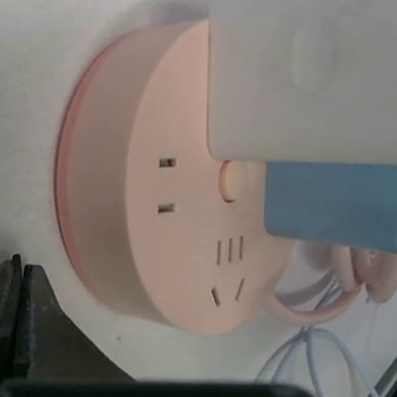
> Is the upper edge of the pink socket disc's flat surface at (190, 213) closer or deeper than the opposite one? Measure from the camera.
Closer
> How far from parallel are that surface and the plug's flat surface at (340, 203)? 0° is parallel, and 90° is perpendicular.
88 deg
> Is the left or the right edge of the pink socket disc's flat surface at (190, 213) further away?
The right edge
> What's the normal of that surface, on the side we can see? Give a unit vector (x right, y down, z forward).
(0.81, 0.09, -0.58)
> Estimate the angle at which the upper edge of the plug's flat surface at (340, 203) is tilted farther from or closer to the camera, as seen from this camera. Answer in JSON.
{"direction": "farther", "degrees": 5}
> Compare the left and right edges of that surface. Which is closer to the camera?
The right edge
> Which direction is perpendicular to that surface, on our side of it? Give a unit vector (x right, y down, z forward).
(-0.55, -0.09, -0.83)
